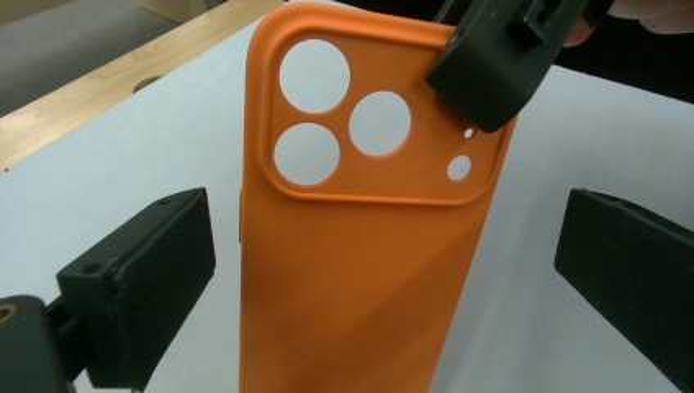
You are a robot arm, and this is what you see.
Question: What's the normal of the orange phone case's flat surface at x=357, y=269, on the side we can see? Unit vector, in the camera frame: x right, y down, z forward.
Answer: [0.13, 0.45, -0.88]

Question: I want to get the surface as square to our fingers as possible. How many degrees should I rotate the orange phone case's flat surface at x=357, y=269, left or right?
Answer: turn it 8° left

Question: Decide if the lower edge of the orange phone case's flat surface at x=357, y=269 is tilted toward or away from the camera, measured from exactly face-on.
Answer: away

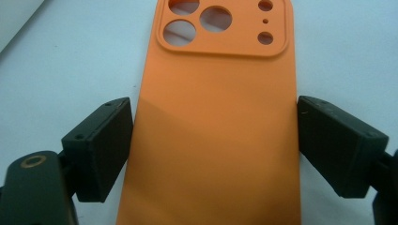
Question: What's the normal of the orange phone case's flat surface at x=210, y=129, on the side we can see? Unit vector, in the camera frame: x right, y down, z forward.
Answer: [-0.05, -0.21, -0.98]

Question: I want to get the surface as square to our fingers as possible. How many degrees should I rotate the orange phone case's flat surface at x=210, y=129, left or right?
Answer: turn it 4° right

